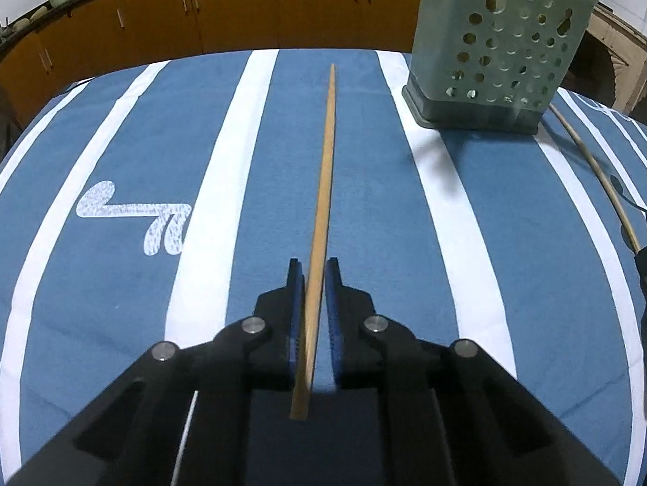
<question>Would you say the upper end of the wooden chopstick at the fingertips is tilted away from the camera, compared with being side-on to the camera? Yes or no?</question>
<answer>Yes.</answer>
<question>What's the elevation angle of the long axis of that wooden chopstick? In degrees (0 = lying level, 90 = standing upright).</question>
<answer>2°.</answer>
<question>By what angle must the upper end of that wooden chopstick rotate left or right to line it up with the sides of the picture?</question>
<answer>Turn it 5° left.</answer>
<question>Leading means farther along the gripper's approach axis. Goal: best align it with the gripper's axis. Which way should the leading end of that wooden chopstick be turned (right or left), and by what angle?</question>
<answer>Turn it 6° left.</answer>
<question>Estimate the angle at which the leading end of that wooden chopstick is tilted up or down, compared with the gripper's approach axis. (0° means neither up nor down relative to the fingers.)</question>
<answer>35° up.</answer>
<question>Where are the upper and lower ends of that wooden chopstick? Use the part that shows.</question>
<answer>(334, 64) and (301, 420)</answer>
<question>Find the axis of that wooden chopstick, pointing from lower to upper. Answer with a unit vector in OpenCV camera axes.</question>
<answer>x=0.07, y=-0.85, z=0.52</answer>
